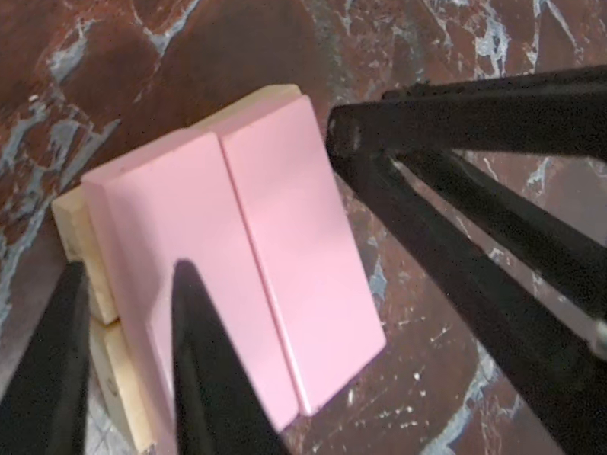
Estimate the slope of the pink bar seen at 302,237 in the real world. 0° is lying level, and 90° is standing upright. 0°.
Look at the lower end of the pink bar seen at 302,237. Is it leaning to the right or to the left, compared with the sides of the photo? Right.
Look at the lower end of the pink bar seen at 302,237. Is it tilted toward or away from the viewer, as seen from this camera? Away.
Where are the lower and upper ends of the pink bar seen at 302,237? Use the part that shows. 355,408 and 260,101
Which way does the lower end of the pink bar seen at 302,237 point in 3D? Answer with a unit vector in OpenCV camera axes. x=0.25, y=0.89, z=0.38
